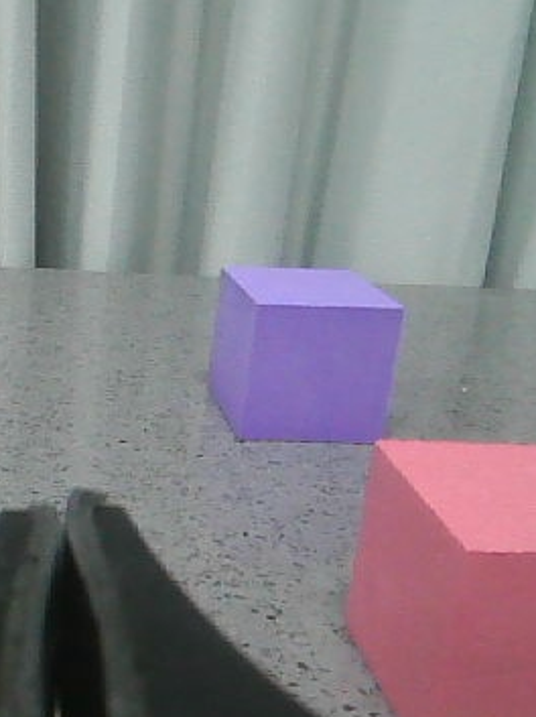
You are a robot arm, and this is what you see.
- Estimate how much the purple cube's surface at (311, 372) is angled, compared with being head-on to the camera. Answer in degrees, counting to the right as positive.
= 19
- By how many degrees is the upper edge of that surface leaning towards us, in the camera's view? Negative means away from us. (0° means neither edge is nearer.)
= 22
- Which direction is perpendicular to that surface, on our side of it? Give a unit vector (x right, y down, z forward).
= [0.26, 0.34, -0.90]
